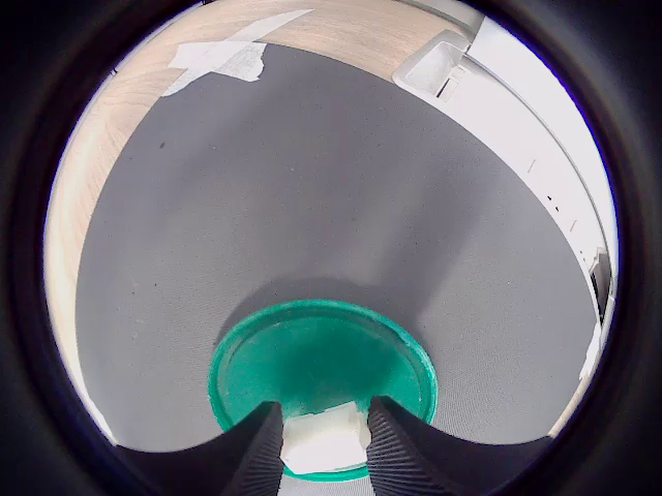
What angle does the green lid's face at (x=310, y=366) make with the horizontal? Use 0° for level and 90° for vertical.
2 degrees.

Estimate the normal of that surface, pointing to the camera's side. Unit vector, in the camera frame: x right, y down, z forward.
[-0.01, -0.06, -1.00]

